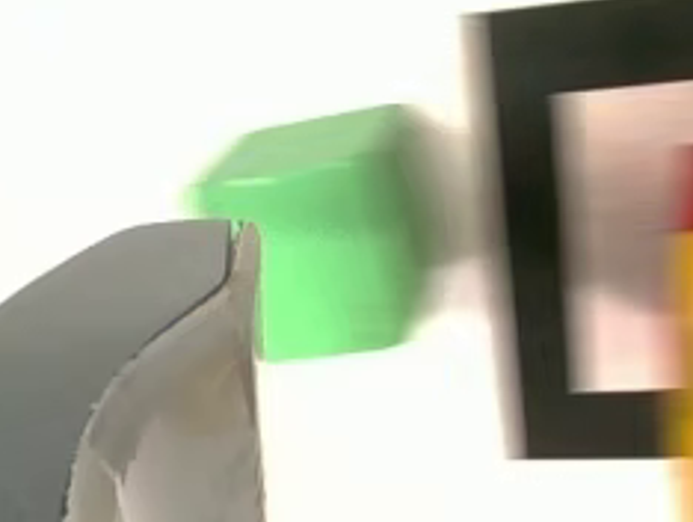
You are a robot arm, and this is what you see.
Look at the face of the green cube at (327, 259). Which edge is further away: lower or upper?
Lower.
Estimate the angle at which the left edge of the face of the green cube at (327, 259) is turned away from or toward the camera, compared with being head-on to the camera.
14° away.
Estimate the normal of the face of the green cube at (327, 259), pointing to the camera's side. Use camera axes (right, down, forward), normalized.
x=-0.21, y=0.37, z=-0.91
